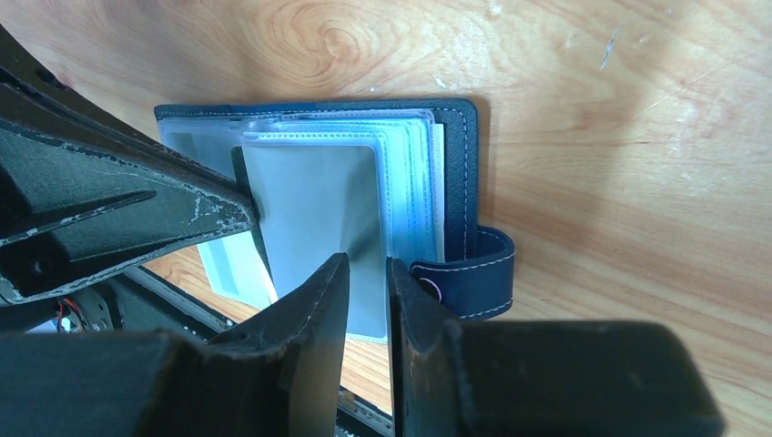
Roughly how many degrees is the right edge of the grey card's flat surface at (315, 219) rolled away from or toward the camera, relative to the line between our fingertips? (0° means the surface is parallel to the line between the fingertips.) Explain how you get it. Normal (right, down, forward): x=-0.32, y=0.40, z=-0.86
Line between the fingertips: x=1.00, y=-0.01, z=-0.01
Result: Toward the camera by 19 degrees
